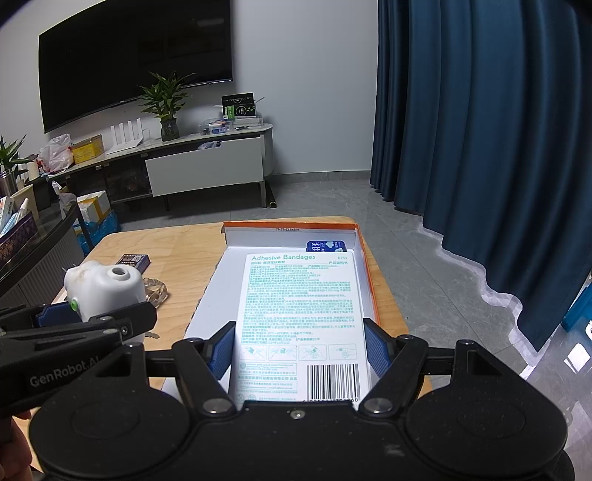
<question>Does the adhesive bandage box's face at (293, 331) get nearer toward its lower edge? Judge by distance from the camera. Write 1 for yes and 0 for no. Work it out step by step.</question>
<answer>Normal (right, down, forward): [-0.03, -0.69, -0.73]
Result: 1</answer>
